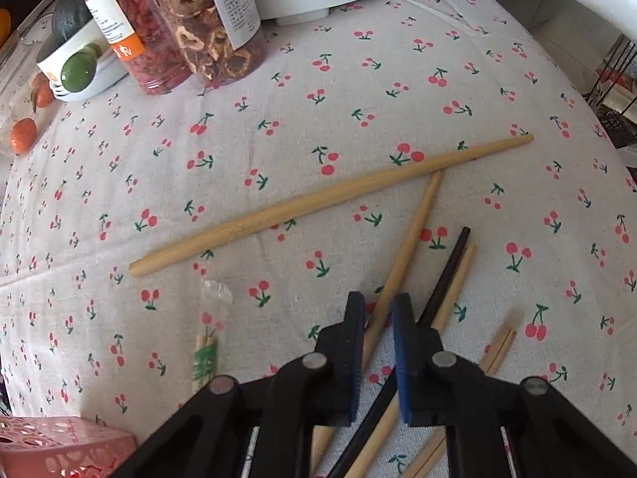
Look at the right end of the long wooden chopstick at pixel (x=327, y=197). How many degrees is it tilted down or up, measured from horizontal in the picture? 18° up
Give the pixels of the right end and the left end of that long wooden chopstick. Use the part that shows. (x=533, y=137) and (x=129, y=272)
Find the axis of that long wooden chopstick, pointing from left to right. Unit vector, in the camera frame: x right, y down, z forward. (0.95, -0.32, -0.06)
